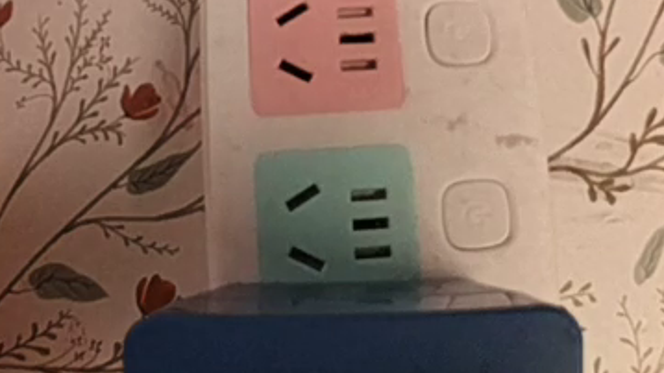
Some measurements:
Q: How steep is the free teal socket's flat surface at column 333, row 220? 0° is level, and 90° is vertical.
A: 1°.
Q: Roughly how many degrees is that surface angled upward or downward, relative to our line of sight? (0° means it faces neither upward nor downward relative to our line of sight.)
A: Up by 2°.
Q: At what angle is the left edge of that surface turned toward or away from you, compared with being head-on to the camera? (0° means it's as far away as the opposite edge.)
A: 0°.
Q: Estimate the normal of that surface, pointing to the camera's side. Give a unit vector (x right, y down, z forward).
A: x=-0.01, y=-0.10, z=-1.00
